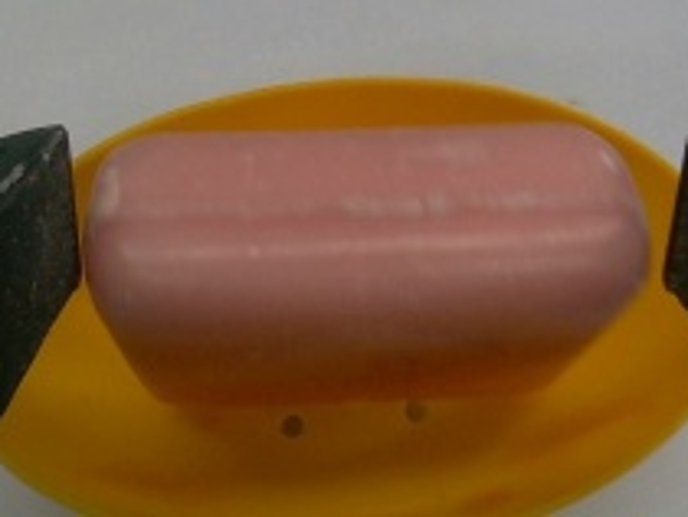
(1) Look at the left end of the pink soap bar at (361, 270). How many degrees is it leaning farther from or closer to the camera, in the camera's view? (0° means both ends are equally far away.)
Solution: Closer by 7 deg
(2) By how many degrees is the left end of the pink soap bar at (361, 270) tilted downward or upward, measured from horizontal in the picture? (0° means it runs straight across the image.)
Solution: Down by 4 deg
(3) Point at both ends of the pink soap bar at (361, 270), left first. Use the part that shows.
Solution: (86, 286) and (649, 251)
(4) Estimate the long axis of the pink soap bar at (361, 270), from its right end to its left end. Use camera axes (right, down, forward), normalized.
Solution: [-0.99, 0.07, -0.09]
